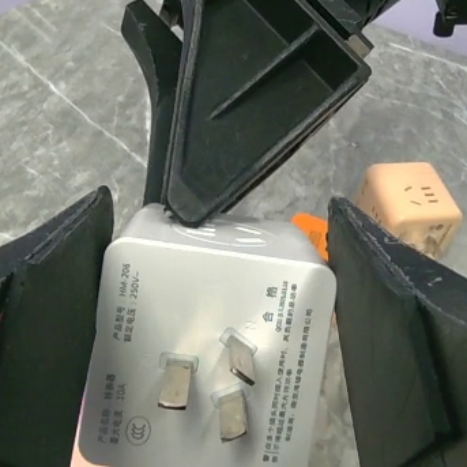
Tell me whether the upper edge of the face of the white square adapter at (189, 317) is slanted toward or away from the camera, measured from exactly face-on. Toward.
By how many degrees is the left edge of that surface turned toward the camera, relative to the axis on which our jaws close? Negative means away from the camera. 6
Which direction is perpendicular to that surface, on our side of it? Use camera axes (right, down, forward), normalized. x=0.07, y=0.14, z=-0.99
